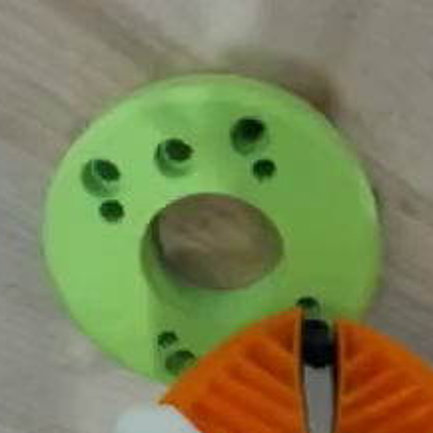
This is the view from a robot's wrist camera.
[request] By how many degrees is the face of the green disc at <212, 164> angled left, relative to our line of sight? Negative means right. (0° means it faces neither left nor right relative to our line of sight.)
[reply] 6
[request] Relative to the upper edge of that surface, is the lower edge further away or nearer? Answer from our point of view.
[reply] further away
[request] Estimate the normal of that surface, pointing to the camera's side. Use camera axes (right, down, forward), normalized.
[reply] x=-0.09, y=0.38, z=-0.92
